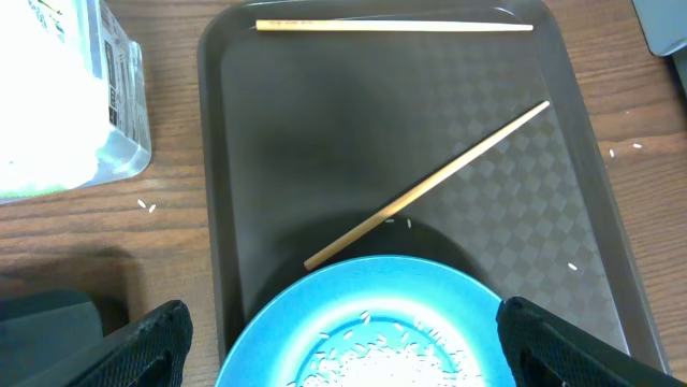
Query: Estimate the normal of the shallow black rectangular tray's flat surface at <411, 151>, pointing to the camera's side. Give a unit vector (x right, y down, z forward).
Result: [0.07, -0.22, -0.97]
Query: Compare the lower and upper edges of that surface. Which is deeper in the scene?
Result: upper
